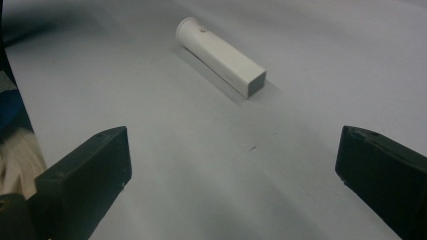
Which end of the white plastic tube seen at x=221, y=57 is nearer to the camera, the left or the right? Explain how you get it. Ends: right x=260, y=88; left x=179, y=24
Axis, left to right (right, down, forward): (0.63, 0.64, -0.44)
Result: the right end
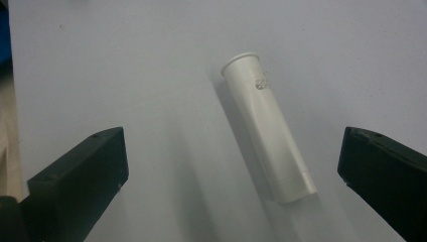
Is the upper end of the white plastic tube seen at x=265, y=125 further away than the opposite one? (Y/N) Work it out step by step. Ends: upper x=235, y=57; lower x=298, y=199
Axis, lower to upper (right, down, forward): (-0.35, -0.91, 0.24)
Result: Y
